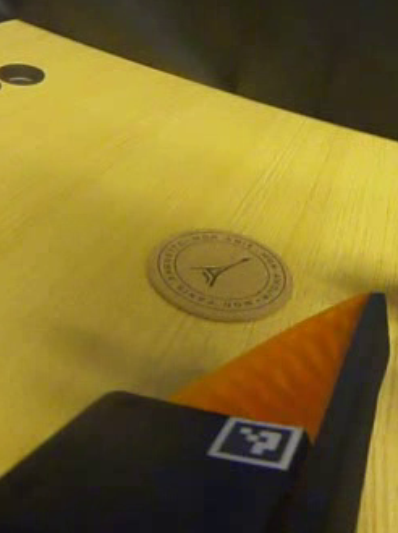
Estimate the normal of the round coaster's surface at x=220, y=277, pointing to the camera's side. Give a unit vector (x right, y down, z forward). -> x=0.10, y=-0.72, z=-0.69
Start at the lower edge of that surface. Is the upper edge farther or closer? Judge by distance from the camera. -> farther
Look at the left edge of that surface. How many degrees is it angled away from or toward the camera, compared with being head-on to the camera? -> toward the camera by 10°
